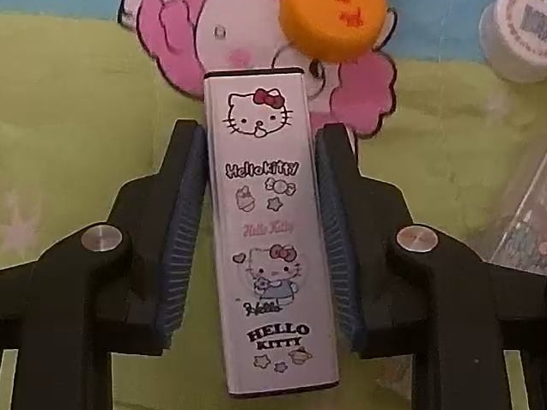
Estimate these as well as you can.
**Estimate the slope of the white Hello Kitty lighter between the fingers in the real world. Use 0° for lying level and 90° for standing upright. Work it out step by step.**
Ends: upper (252, 70); lower (287, 395)
Axis, lower to upper (right, down, forward): x=-0.11, y=-0.99, z=0.10
Up: x=0.15, y=-0.16, z=-0.98
Result: 3°

